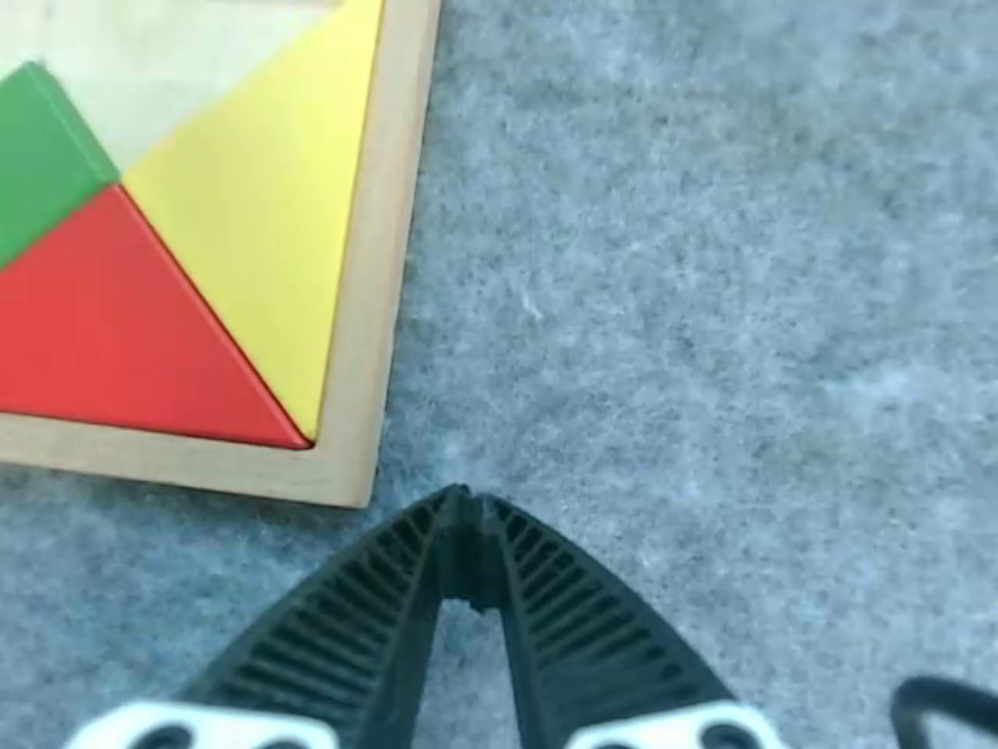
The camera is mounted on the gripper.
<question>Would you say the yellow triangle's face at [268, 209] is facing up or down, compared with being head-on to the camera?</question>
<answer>up</answer>
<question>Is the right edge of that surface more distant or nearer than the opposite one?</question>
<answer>nearer</answer>
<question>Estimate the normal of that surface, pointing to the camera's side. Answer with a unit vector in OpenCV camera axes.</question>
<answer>[-0.09, -0.13, -0.99]</answer>
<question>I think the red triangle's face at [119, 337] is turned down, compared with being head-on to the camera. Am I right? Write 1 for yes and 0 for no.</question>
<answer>0</answer>
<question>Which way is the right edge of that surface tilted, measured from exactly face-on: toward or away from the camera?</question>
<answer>toward the camera</answer>
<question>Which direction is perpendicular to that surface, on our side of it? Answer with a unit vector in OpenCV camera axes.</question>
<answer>[-0.11, -0.13, -0.99]</answer>
